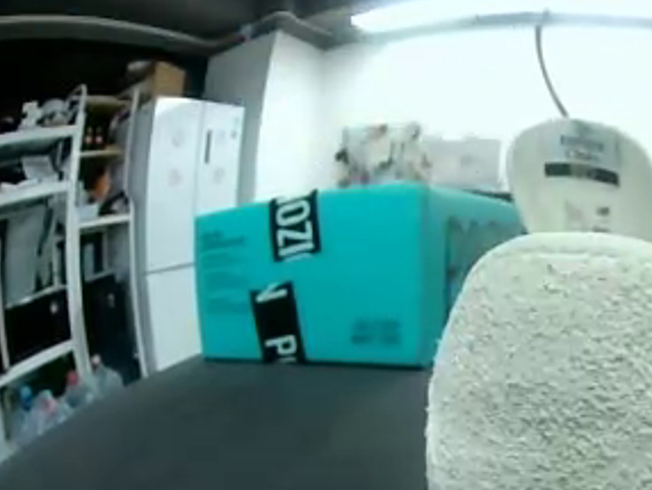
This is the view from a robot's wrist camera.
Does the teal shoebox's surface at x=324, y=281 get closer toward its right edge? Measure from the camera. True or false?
True.
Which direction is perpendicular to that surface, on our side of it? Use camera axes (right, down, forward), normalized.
x=-0.55, y=0.05, z=-0.83
